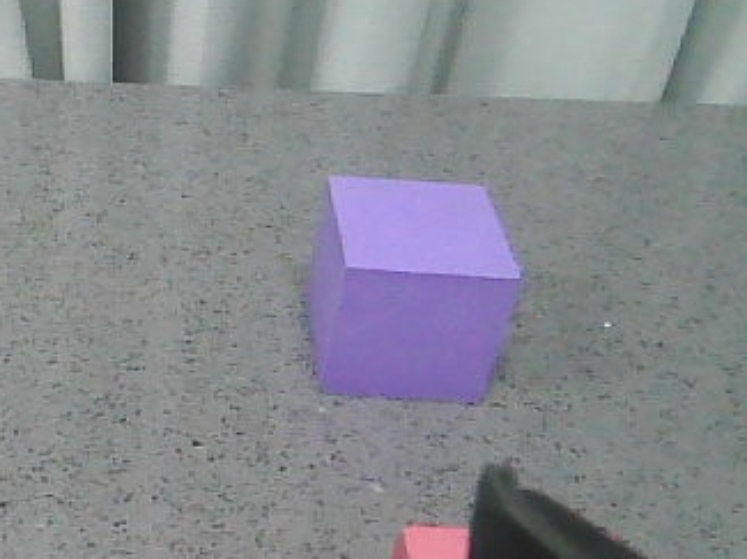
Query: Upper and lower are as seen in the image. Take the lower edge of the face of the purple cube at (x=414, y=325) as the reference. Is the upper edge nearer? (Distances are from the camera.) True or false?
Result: true
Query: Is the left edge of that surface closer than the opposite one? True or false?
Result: true
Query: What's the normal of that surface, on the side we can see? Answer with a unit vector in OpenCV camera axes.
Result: (0.12, 0.60, -0.79)
